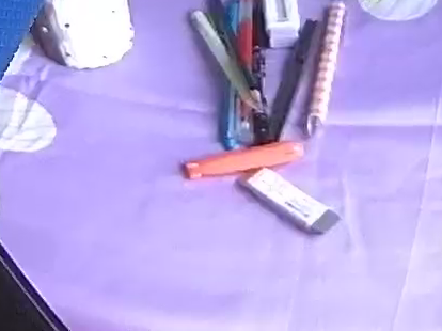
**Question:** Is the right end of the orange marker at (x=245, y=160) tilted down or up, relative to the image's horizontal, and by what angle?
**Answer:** Up by 10°.

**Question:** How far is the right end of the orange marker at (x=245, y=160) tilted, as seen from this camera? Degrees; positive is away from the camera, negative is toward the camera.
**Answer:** -7

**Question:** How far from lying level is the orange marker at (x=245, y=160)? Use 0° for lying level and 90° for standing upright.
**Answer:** 6°.

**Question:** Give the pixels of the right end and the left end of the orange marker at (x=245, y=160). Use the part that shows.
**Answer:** (x=304, y=148) and (x=185, y=170)

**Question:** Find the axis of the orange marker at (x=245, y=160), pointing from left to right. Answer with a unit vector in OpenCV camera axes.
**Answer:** [0.97, -0.21, -0.15]

